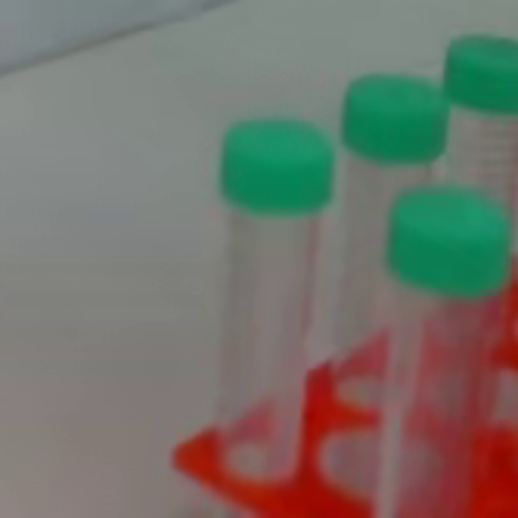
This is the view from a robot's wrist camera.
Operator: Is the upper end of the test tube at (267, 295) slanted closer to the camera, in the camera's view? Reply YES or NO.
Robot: YES
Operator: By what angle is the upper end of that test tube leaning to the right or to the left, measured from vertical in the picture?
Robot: 3° right.
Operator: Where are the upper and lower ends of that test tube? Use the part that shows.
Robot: (276, 120) and (257, 480)
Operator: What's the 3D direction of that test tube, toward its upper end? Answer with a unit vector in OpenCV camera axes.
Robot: (0.05, -0.87, -0.49)
